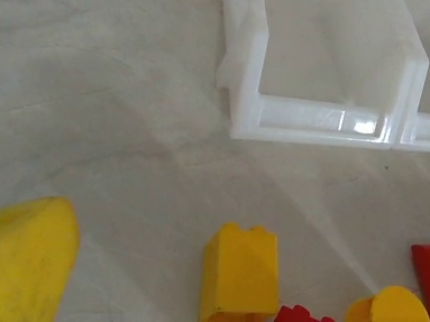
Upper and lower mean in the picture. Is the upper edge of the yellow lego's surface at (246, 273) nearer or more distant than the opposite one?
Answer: More distant.
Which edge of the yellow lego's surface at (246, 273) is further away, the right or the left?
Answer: The right edge.
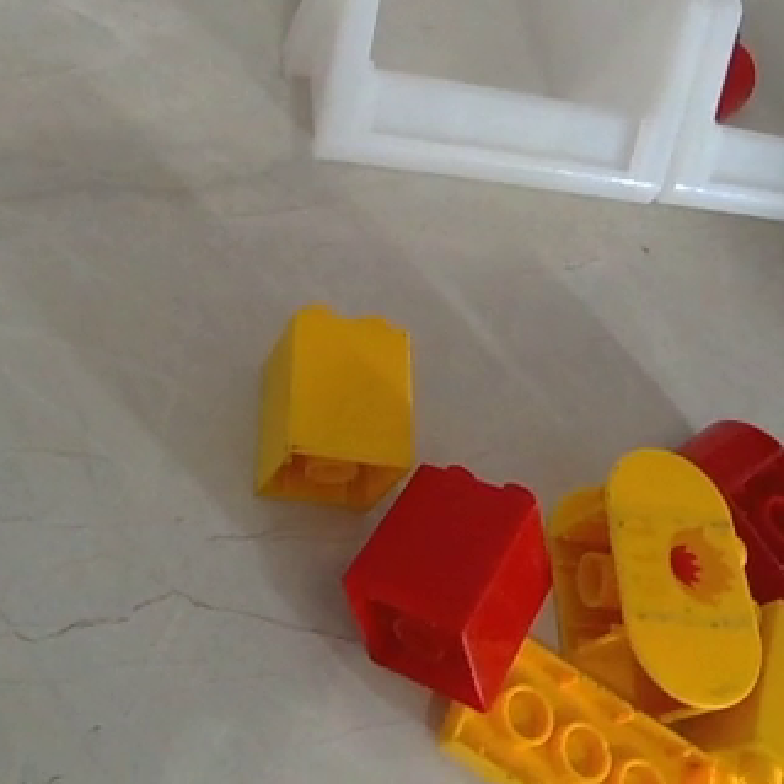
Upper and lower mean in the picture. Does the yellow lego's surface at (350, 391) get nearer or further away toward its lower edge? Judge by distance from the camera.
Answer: Nearer.
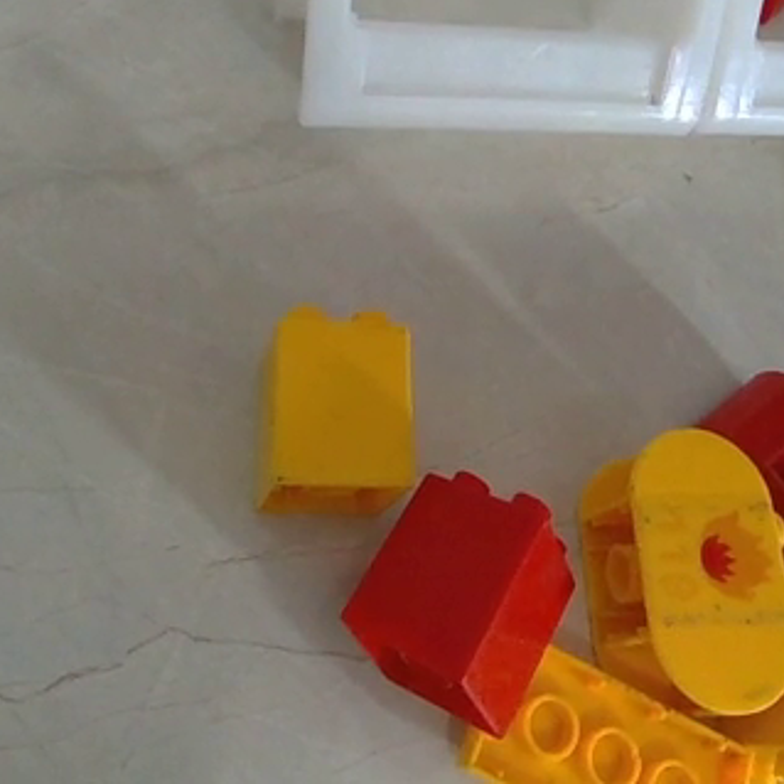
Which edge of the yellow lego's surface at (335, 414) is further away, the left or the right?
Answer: The right edge.
